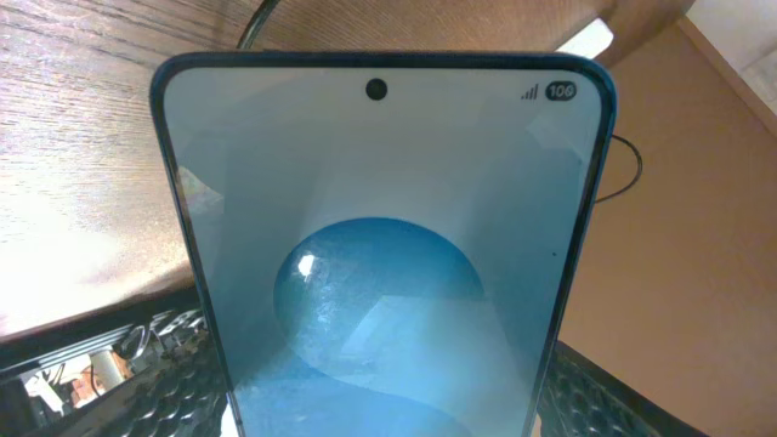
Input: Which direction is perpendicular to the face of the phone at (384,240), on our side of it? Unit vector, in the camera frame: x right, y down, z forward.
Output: [-0.04, 0.41, -0.91]
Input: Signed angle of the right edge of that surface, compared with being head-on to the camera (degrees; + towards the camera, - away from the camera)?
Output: 3
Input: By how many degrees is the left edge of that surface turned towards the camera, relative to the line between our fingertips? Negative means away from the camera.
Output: -2
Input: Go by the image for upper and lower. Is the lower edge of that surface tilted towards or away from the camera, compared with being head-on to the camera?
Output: Away from the camera
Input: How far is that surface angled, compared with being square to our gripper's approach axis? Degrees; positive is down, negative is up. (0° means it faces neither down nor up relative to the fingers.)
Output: -2
